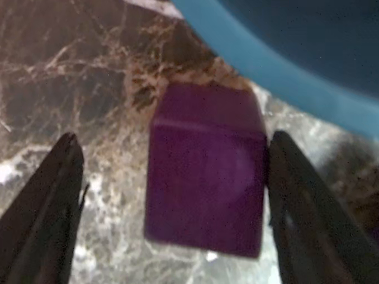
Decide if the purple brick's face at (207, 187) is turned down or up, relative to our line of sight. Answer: down
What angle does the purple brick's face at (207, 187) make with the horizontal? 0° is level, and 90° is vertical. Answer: 3°
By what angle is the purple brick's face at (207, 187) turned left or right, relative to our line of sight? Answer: left by 3°
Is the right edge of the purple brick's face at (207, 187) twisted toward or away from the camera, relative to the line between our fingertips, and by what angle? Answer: toward by 7°
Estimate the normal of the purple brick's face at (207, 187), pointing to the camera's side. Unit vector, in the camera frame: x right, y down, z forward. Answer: [-0.09, 0.45, -0.89]
